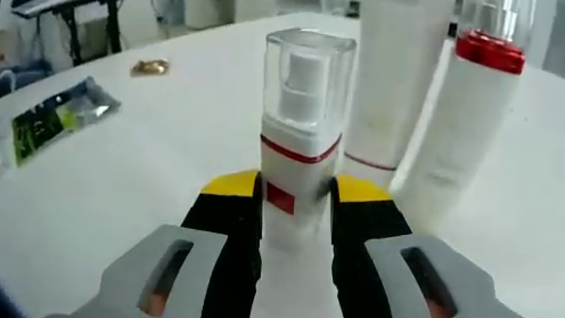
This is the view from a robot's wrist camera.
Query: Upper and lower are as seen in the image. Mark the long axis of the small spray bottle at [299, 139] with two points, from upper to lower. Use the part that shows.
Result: [309, 29] and [288, 247]
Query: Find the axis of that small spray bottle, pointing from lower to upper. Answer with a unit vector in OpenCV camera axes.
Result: [0.05, -0.79, -0.60]
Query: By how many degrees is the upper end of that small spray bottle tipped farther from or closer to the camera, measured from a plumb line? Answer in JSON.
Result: {"direction": "farther", "degrees": 6}
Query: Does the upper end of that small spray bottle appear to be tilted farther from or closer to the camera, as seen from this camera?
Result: closer
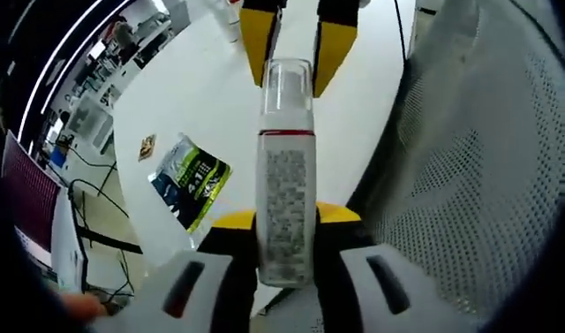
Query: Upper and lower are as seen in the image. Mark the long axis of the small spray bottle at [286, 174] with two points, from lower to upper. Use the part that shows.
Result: [282, 287] and [288, 59]
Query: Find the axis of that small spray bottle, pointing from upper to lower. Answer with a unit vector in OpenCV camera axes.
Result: [-0.03, 1.00, -0.07]
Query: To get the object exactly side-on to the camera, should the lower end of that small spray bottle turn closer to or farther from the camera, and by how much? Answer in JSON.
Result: {"turn": "farther", "degrees": 2}
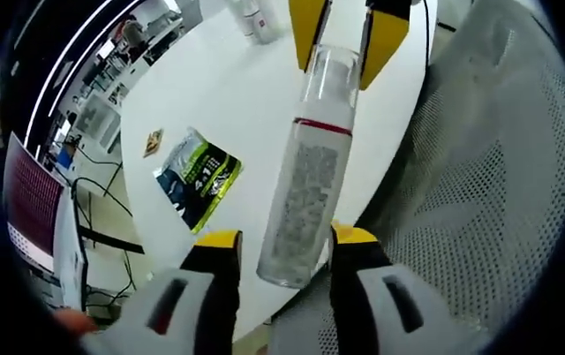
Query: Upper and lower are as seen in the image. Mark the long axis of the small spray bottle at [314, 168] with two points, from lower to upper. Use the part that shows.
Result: [284, 286] and [334, 47]
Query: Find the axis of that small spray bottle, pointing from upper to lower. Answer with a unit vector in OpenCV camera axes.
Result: [-0.20, 0.97, 0.11]
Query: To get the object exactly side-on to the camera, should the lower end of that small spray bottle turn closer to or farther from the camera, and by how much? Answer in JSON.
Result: {"turn": "closer", "degrees": 3}
